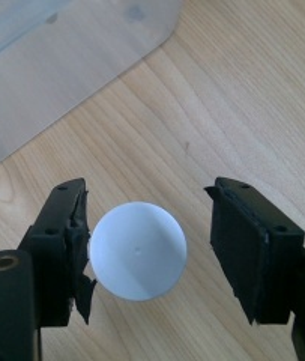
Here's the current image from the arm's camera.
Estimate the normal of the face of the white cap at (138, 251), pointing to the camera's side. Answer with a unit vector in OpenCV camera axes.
[0.06, -0.16, -0.99]

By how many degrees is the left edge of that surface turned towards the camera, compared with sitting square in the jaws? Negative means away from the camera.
-2

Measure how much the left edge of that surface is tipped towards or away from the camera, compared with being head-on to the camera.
1° towards the camera

